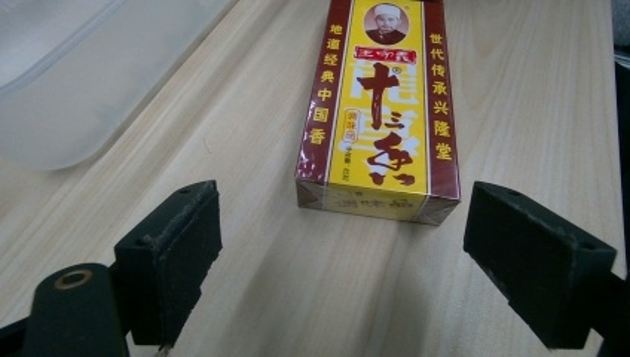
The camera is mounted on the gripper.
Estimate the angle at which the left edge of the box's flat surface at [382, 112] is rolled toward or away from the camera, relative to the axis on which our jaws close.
0°

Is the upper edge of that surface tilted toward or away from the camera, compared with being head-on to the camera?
away

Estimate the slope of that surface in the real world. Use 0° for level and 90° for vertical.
1°

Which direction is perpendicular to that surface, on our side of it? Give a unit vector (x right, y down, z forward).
(0.00, -0.47, -0.88)

